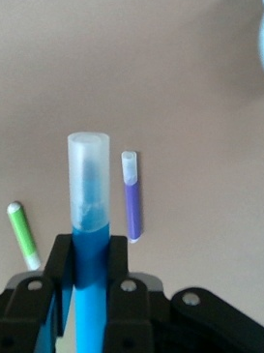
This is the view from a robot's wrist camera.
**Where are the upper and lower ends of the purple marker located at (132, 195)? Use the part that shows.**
(128, 151) and (136, 242)

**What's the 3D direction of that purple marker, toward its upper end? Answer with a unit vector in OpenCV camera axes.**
x=-0.06, y=-0.75, z=-0.66

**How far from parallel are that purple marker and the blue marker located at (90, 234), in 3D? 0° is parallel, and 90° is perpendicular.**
23 degrees

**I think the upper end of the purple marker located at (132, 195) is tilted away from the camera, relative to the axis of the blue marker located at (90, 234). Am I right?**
No

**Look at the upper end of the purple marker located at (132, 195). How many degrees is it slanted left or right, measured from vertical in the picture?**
5 degrees left

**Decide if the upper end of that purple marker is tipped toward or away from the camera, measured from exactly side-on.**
Toward

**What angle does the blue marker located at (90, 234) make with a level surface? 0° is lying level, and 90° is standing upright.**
23 degrees

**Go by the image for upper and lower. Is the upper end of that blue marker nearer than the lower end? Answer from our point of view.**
Yes

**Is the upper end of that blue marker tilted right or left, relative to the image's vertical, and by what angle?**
1 degree left

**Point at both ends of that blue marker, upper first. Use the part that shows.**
(88, 132) and (92, 352)

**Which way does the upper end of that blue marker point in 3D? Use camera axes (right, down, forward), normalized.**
x=0.01, y=-0.95, z=-0.33

